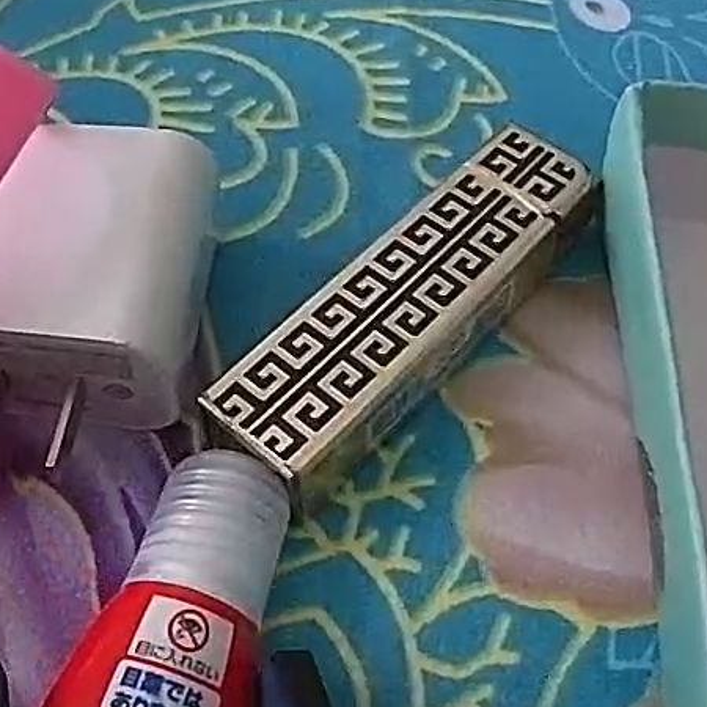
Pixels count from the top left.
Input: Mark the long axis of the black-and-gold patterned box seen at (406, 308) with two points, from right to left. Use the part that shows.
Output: (571, 147) and (237, 467)
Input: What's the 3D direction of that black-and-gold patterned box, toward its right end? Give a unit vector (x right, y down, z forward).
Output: [0.65, -0.61, 0.44]
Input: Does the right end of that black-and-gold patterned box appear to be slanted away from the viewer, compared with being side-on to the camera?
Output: Yes
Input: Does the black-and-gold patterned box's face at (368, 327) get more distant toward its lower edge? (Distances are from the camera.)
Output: No
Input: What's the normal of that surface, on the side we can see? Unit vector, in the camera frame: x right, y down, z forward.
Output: [0.01, -0.58, -0.82]
